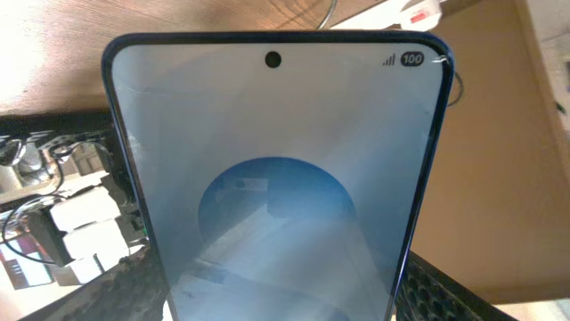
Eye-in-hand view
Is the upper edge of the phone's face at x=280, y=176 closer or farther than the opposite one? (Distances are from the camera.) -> closer
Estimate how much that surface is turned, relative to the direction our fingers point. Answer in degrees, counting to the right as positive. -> -2
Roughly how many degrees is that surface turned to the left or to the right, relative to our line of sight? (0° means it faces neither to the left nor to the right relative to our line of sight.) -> left by 3°
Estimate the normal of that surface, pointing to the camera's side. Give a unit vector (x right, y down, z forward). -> [-0.03, 0.40, -0.92]
